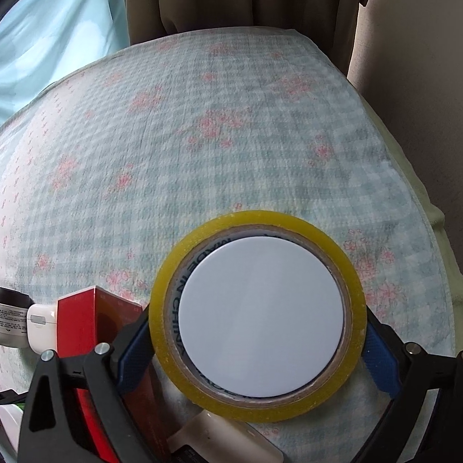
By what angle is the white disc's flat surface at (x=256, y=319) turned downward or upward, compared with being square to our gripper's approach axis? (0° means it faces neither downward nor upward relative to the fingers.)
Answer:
upward by 33°
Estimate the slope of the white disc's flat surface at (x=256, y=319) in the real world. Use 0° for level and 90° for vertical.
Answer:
2°
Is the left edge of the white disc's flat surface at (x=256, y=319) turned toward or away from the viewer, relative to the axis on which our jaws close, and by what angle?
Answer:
toward the viewer by 1°
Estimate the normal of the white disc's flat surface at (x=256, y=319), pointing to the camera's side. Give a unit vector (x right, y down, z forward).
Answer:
x=-0.08, y=-0.35, z=-0.93
